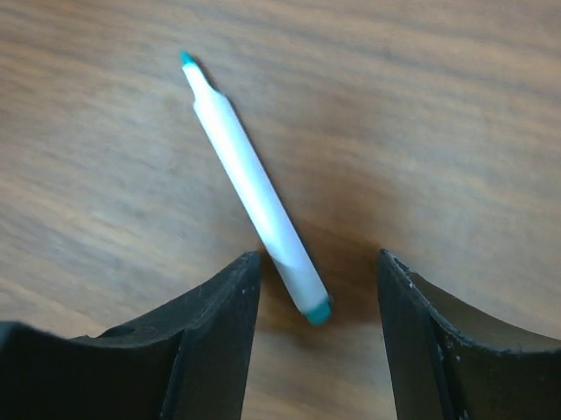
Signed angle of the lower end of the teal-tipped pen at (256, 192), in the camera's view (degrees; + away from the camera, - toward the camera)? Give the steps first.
Ends: lower (323, 322); upper (184, 51)
Axis, upper to lower (right, down, forward): x=0.45, y=0.89, z=0.07
Result: 0

